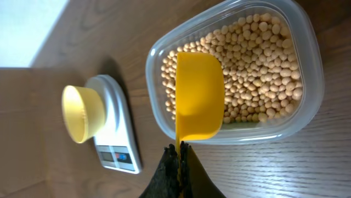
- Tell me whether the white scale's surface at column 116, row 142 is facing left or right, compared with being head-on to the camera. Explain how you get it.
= Normal (right, down, forward): x=-0.61, y=0.24, z=-0.75
Result: left
